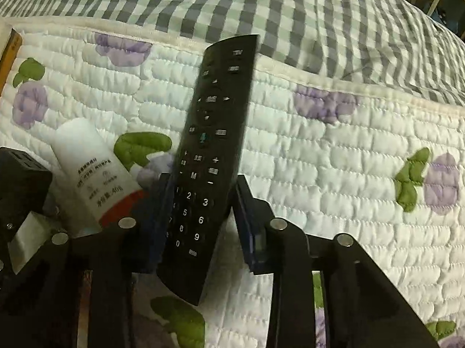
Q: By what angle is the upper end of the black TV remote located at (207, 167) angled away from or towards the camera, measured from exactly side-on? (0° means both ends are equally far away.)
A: Away from the camera by 5 deg
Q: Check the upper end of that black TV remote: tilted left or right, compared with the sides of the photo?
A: Right
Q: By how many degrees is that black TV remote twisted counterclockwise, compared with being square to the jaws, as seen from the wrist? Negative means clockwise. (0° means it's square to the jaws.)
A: -12
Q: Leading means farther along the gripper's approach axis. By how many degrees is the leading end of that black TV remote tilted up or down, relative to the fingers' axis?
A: Up by 61 deg
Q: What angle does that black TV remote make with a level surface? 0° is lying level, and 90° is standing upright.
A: 6 deg
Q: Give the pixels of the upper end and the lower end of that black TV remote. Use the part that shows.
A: (231, 30) and (179, 302)
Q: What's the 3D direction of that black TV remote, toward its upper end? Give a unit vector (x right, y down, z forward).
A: x=0.17, y=-0.98, z=0.05
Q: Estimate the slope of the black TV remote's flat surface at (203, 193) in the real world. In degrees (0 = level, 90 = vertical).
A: 27 deg
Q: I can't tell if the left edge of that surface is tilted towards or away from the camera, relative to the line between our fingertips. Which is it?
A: Away from the camera
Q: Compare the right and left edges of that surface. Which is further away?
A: The left edge
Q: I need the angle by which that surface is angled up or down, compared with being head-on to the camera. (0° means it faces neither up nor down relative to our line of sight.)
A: Up by 4 deg
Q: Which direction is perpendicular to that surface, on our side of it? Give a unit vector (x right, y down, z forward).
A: x=-0.41, y=-0.12, z=-0.90
